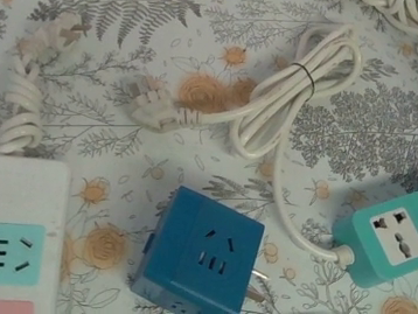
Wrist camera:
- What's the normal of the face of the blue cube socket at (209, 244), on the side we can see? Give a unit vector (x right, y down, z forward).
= [0.26, -0.37, -0.89]
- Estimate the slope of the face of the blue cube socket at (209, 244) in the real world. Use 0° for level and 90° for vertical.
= 1 degree
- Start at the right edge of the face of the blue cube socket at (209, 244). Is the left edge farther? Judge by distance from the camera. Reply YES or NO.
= NO
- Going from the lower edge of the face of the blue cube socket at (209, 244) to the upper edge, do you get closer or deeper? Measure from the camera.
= deeper
